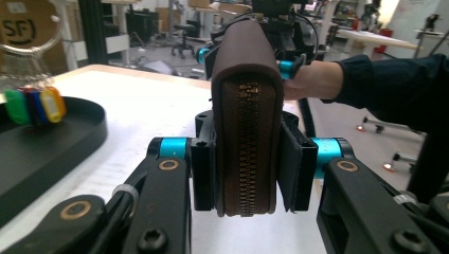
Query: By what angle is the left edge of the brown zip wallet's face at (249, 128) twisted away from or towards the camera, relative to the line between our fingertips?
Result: 0°
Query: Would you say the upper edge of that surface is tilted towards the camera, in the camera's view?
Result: yes
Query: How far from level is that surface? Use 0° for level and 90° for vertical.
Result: 82°
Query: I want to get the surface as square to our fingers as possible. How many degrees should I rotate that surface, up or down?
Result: turn it 2° up
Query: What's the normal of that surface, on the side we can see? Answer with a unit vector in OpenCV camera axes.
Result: [0.00, 0.34, -0.94]
